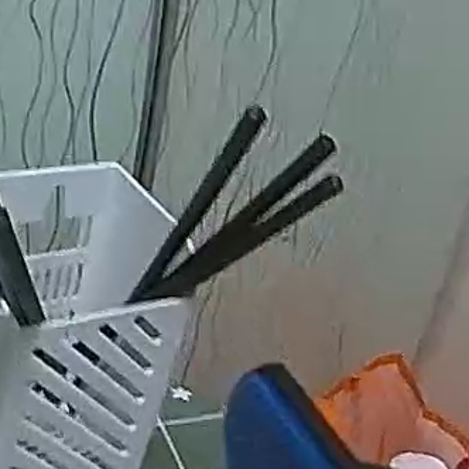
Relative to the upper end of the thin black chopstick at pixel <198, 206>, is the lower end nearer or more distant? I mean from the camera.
More distant.

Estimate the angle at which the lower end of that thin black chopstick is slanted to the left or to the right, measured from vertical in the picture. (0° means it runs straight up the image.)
33° left.

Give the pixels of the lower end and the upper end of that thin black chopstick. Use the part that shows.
<133, 302> and <261, 107>

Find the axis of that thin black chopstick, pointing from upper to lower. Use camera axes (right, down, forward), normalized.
[-0.43, 0.57, 0.70]

